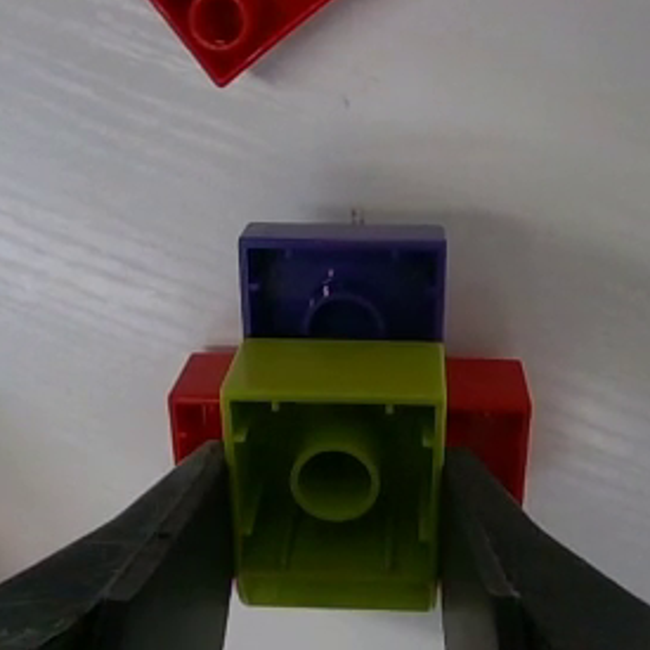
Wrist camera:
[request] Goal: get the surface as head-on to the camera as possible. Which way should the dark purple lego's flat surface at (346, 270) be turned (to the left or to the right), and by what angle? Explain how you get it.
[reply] Normal (right, down, forward): (-0.14, 0.37, -0.92)
Result: Turn it to the right by 7 degrees
